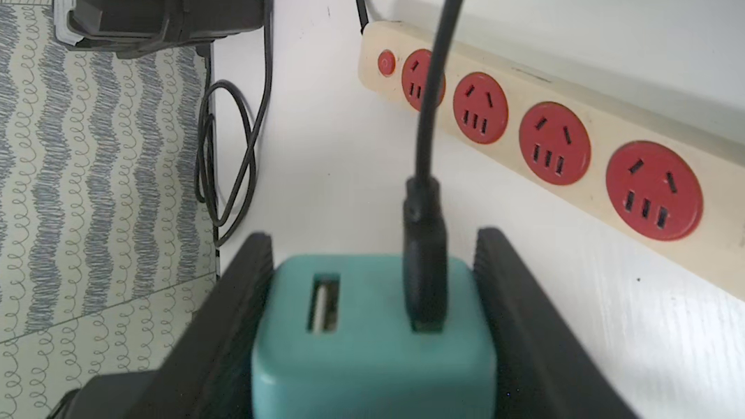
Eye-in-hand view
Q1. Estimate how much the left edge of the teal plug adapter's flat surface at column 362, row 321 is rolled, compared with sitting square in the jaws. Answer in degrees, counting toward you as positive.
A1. -1

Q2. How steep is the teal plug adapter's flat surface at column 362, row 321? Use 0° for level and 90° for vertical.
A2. 77 degrees

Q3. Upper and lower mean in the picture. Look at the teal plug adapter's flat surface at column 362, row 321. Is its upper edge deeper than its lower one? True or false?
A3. true

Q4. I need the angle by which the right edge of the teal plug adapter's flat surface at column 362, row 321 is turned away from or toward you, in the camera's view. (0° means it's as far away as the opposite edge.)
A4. 1 degree toward

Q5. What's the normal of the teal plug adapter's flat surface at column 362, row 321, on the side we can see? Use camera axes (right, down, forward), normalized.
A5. (-0.01, -0.80, -0.60)

